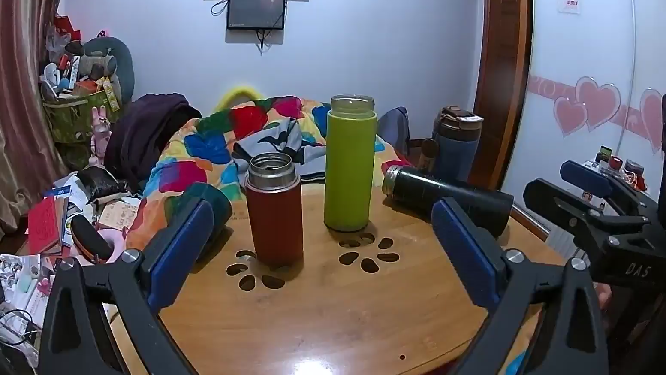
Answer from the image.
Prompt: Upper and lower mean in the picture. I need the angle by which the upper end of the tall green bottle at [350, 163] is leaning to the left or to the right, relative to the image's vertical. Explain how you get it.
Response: Ends: upper [354, 95]; lower [344, 231]
Result: 4 deg right.

